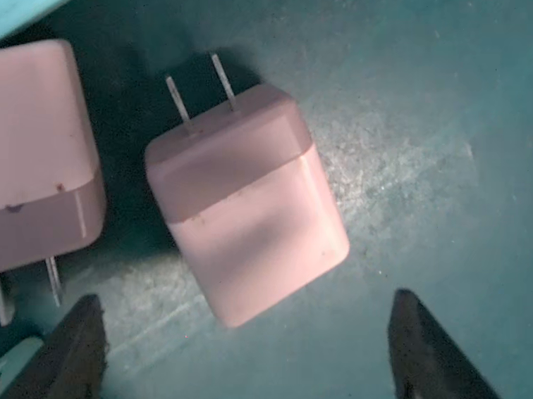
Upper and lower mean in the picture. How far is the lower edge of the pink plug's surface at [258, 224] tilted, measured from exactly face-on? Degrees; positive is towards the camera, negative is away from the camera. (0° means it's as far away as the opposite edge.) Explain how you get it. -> Normal (right, down, forward): x=0.28, y=0.42, z=-0.86
Result: -29
